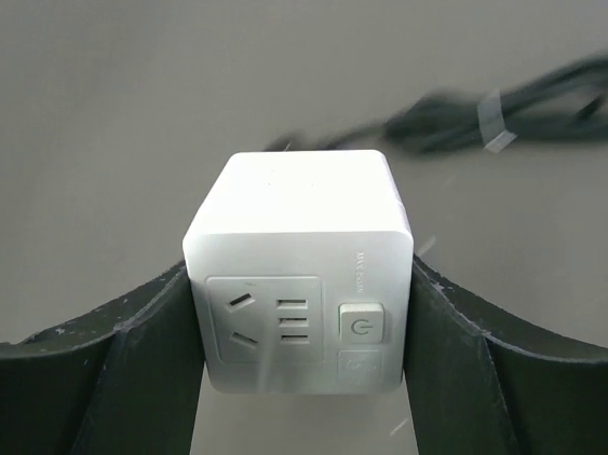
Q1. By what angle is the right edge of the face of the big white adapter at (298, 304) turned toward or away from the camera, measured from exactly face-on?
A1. toward by 5°

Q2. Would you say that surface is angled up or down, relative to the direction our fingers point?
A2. up

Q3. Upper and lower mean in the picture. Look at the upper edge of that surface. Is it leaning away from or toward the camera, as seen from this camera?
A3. toward

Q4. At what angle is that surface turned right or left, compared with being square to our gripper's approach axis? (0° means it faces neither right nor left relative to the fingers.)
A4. left by 3°

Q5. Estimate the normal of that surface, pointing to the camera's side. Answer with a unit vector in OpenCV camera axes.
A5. x=-0.06, y=0.45, z=-0.89

